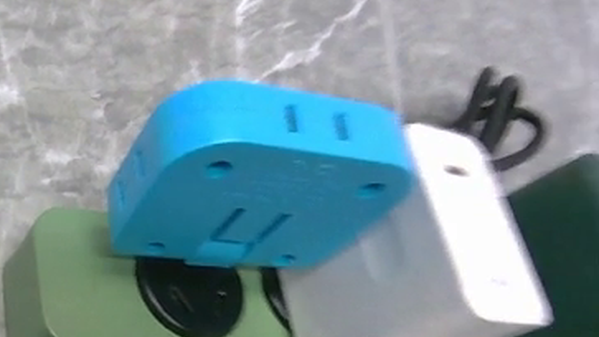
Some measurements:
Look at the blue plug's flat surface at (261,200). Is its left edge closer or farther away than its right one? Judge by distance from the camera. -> closer
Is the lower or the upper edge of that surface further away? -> the lower edge
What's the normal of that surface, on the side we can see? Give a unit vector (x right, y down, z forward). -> (0.21, 0.82, -0.53)
